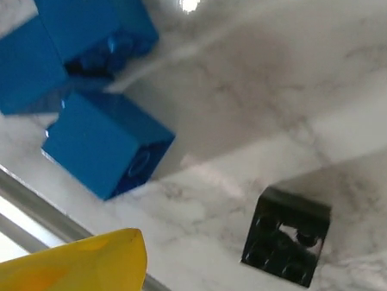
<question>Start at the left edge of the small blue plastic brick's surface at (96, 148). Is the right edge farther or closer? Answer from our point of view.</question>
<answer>closer</answer>
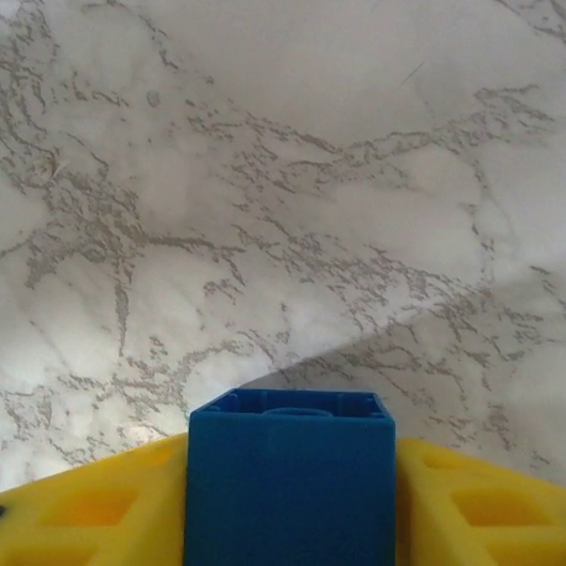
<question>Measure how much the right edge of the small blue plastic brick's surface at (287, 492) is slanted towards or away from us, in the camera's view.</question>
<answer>3° towards us</answer>
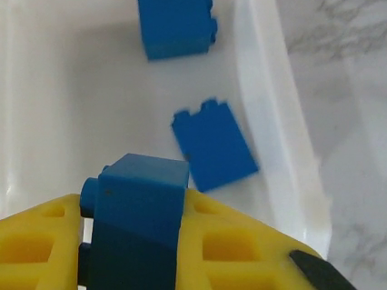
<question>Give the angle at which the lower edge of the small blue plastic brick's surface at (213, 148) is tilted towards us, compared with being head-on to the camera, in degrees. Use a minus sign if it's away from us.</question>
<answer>4</answer>
